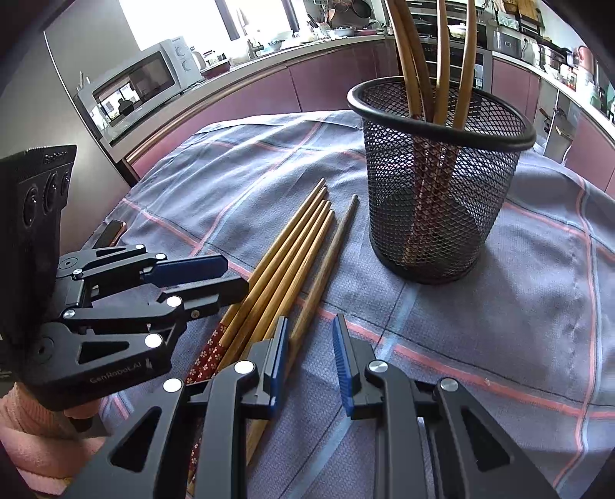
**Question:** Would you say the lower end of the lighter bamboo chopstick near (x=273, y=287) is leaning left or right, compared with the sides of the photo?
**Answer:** left

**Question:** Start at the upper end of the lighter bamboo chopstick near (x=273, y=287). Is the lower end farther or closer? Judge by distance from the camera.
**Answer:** closer

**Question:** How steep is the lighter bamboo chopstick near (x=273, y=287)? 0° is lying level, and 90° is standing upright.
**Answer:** 2°

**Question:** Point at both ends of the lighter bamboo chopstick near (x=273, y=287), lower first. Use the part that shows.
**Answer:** (x=217, y=372) and (x=332, y=203)

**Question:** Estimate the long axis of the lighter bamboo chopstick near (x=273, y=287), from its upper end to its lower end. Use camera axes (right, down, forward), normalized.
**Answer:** (-0.50, 0.74, -0.45)

